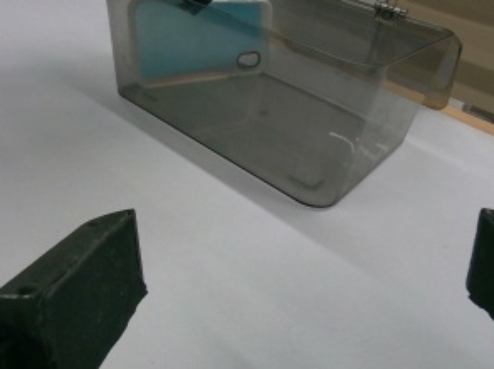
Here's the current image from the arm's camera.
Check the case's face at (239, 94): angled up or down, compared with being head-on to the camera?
down
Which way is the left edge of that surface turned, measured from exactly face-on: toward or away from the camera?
away
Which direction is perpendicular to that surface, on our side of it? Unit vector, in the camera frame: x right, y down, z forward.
(-0.64, 0.42, -0.65)
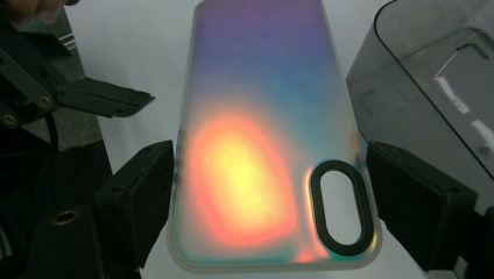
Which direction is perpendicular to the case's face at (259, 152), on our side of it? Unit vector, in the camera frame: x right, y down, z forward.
(-0.02, -0.49, -0.87)
